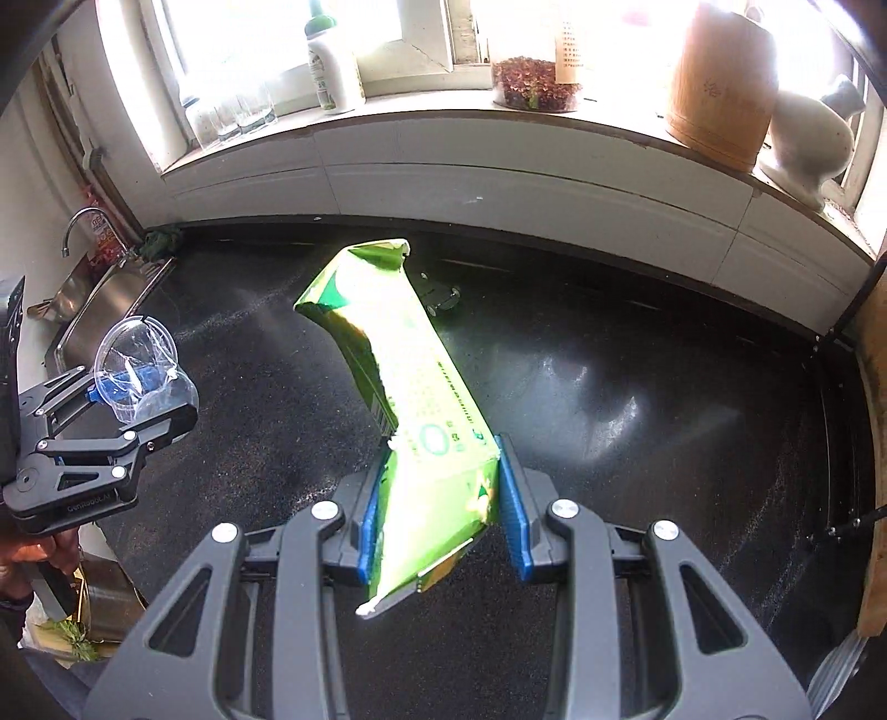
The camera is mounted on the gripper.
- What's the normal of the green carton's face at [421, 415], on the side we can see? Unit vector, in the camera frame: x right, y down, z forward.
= x=0.42, y=-0.54, z=-0.73
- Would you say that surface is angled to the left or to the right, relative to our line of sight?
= Right.
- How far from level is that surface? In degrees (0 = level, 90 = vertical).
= 32°.
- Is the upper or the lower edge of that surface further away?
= Upper.
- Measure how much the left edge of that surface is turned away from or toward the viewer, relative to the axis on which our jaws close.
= 25° toward.
